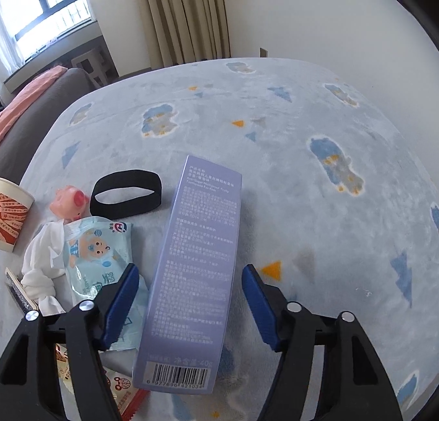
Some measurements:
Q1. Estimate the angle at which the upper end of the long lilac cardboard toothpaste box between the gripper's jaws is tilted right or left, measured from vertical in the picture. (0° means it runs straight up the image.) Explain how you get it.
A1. Ends: upper (212, 158); lower (172, 395)
Result: 9° right.

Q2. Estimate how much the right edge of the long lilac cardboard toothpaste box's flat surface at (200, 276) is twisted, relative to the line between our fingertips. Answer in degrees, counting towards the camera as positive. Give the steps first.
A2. Normal (right, down, forward): (0.39, -0.47, -0.80)
Line between the fingertips: (0.99, 0.01, 0.15)
Result: -15

